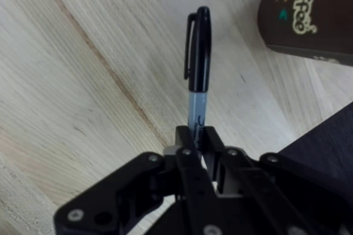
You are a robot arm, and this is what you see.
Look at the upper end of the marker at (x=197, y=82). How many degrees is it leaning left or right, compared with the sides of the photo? right by 1 deg
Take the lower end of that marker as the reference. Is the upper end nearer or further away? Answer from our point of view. nearer
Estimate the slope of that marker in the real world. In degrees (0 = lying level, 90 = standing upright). 4 deg
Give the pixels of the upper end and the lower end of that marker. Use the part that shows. (x=199, y=6) and (x=196, y=151)
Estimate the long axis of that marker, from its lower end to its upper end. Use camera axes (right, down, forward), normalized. [-0.01, -0.94, -0.33]
